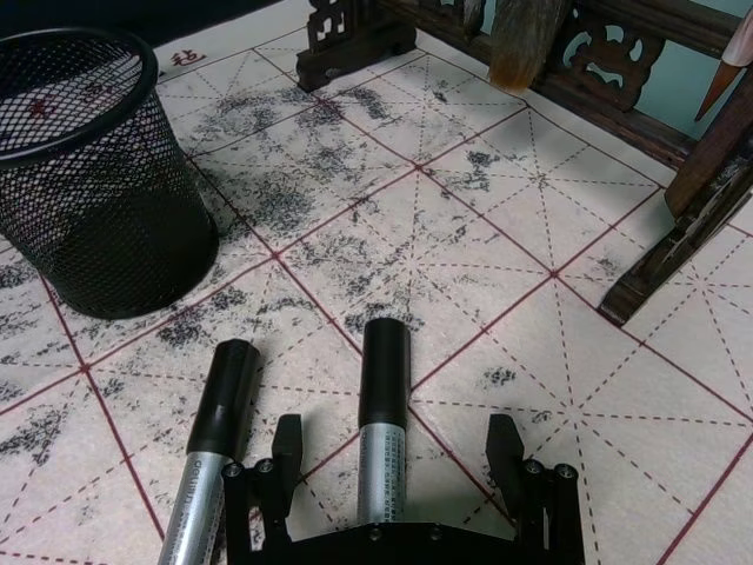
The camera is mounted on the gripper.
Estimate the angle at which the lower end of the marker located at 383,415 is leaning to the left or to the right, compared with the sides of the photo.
2 degrees left

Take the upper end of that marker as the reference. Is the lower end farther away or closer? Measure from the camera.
closer

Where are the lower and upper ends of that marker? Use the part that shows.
378,524 and 387,318

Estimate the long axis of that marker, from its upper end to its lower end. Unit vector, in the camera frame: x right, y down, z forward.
x=-0.05, y=0.83, z=-0.56

